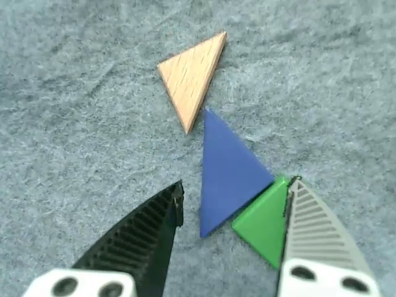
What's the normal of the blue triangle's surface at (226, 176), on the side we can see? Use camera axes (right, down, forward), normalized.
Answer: x=-0.12, y=0.16, z=-0.98
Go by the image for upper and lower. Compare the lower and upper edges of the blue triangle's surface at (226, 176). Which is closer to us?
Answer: The upper edge
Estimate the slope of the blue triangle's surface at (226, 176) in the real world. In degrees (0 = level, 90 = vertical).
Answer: 2 degrees
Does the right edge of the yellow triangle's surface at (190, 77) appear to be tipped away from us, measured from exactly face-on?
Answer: No
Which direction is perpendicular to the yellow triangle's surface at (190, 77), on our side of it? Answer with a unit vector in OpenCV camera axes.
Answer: x=-0.13, y=0.13, z=-0.98
